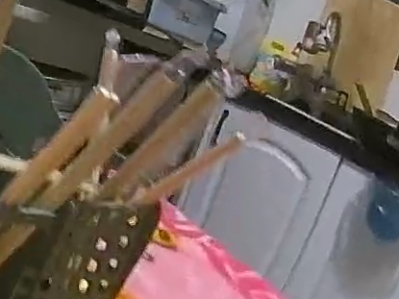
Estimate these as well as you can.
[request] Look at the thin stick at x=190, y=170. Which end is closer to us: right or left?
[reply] Right
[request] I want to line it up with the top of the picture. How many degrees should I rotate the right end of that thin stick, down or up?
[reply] Turn it 32° down
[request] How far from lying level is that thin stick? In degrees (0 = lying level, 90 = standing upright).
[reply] 56°
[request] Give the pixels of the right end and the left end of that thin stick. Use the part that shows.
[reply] x=245, y=136 and x=135, y=205
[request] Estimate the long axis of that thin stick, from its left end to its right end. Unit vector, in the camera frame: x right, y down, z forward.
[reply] (0.82, -0.52, -0.24)
